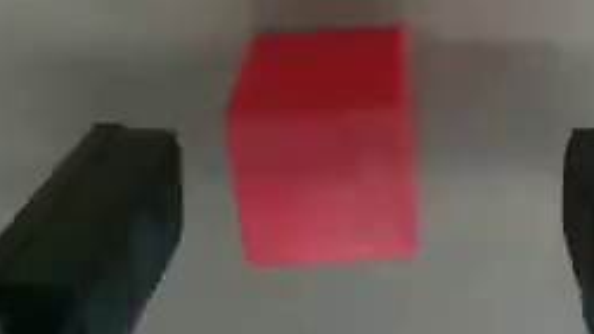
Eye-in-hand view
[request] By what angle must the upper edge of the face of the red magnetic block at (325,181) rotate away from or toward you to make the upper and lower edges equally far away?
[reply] Turn it away from me by 33°
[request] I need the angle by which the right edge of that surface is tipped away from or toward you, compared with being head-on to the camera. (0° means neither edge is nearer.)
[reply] Toward by 6°
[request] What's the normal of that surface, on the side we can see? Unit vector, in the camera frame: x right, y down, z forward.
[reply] (-0.12, 0.53, -0.84)
